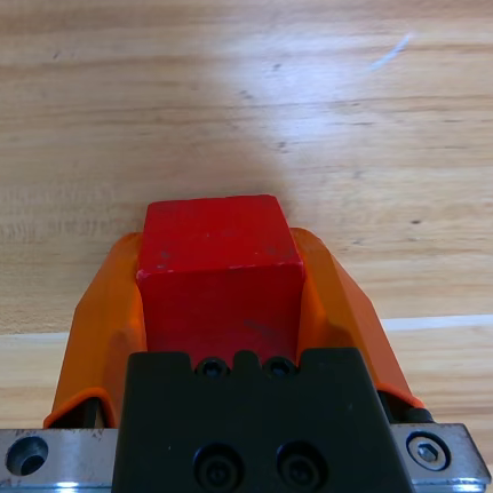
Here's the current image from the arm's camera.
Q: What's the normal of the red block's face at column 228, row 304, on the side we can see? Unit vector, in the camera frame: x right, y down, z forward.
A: [0.14, 0.52, -0.84]
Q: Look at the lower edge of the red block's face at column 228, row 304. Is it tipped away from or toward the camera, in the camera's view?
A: away
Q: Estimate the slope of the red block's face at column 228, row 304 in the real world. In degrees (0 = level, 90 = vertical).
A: 1 degree
